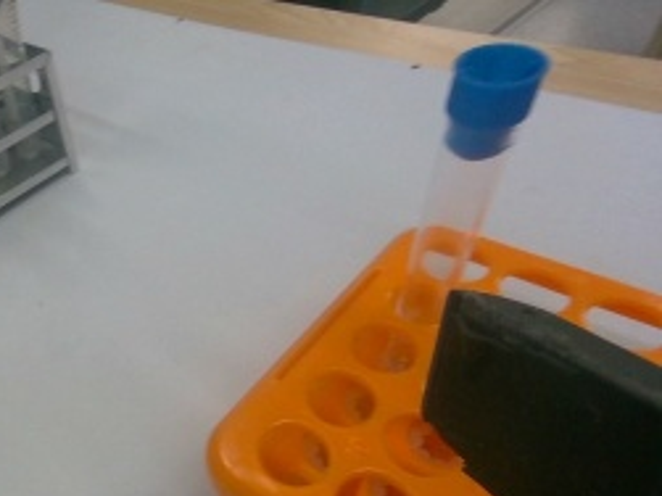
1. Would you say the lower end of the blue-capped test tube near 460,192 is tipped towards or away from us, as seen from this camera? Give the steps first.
Ends: lower 418,321; upper 510,44
Axis, upper to lower (right, down, forward): [-0.04, 0.63, 0.77]
Result: Away
